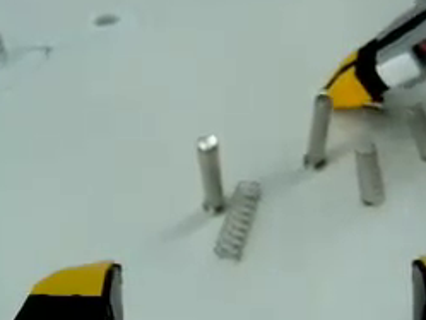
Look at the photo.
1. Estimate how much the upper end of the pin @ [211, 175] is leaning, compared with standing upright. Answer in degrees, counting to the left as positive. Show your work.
Ends: upper [206, 136]; lower [216, 213]
Axis, lower to upper (right, down, forward): (-0.08, -0.69, -0.72)
Up: (-0.08, -0.70, -0.71)
Result: 0
